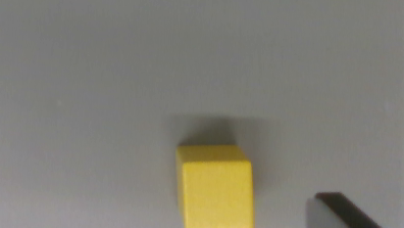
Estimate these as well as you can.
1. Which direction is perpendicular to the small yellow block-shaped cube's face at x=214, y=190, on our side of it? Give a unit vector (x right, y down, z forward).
[0.16, 0.22, -0.96]
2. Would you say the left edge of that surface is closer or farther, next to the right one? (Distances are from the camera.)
Closer
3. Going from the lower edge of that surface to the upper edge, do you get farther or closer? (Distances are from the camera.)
Closer
